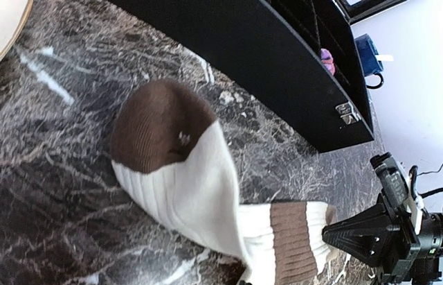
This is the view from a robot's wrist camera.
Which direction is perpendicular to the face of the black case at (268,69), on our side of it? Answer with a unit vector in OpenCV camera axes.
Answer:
(-0.21, 0.87, -0.45)
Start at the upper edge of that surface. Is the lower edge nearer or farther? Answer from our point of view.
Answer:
farther
